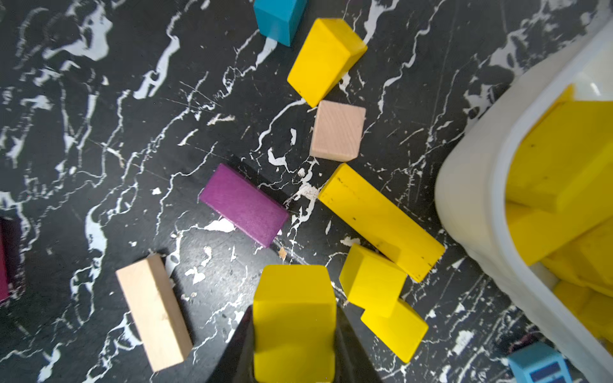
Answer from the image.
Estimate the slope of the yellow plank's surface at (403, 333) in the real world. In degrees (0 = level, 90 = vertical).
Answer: 27 degrees
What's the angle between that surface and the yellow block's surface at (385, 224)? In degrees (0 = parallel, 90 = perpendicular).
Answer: 25 degrees
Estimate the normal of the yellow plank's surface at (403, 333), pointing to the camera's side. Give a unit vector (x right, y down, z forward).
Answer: (-0.41, 0.02, -0.91)
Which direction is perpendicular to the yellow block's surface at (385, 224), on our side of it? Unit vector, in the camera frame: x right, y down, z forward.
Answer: (0.01, 0.06, -1.00)
